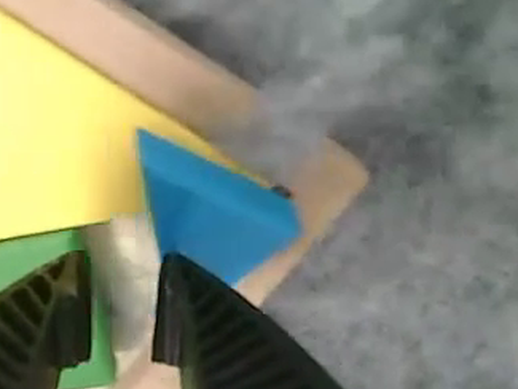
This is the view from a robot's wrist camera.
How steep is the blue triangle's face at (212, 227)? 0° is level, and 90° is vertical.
22°

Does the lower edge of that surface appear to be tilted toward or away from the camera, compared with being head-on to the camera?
away from the camera

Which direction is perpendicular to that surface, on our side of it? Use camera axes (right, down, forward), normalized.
(-0.03, 0.69, -0.72)

